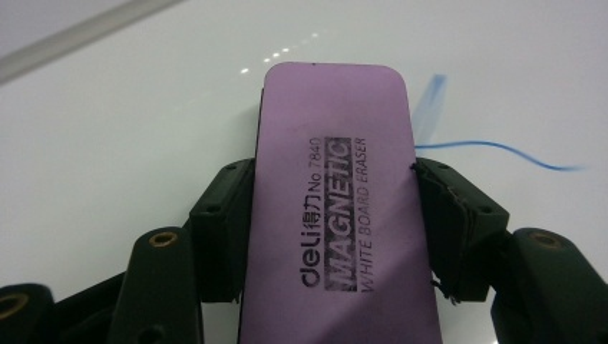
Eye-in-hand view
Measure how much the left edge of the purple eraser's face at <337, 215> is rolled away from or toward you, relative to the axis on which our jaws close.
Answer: 1 degree toward me
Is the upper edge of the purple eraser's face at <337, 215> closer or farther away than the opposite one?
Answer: farther away
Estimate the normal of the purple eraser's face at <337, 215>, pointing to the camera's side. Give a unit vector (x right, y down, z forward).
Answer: (0.02, -0.41, -0.91)
